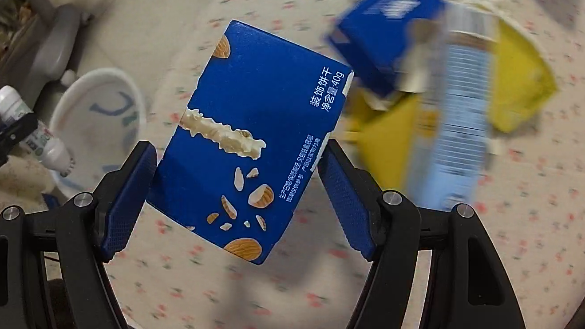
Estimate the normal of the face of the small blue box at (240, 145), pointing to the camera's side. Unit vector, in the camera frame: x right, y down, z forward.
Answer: x=0.04, y=0.10, z=-0.99
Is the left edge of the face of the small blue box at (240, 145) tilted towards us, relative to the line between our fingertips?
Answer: no
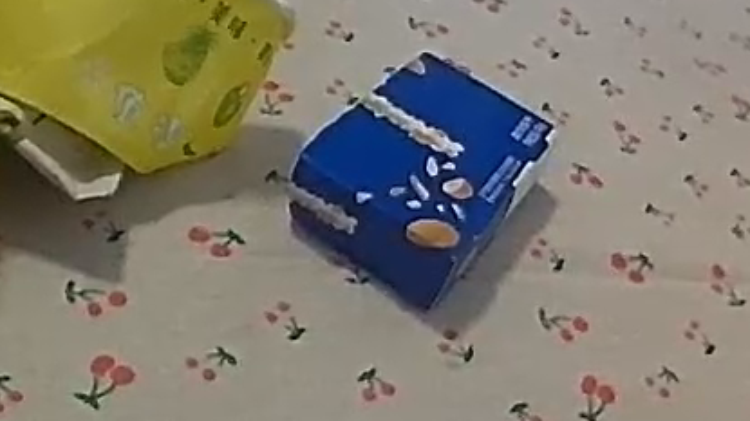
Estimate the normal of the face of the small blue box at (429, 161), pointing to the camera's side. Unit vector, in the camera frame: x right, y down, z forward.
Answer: x=0.29, y=-0.72, z=-0.63
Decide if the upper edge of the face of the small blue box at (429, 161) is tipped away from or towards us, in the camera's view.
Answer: away
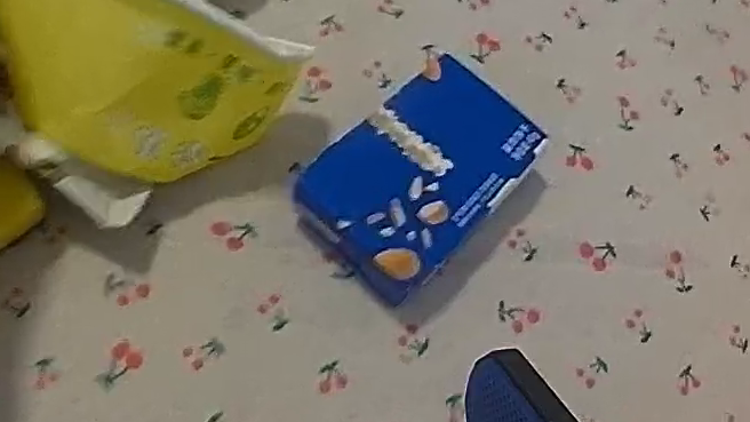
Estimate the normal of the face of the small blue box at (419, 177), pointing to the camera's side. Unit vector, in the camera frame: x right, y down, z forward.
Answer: x=0.15, y=-0.42, z=-0.90
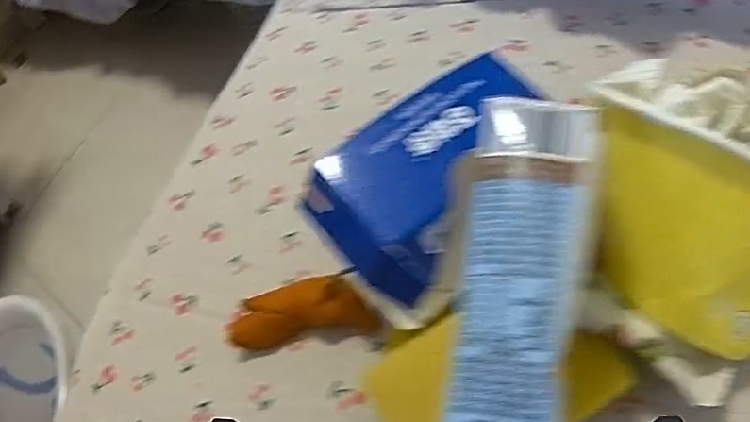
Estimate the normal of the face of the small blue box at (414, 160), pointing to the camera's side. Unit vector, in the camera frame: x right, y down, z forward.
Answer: x=-0.11, y=-0.42, z=-0.90
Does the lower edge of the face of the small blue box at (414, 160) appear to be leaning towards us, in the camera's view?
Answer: yes
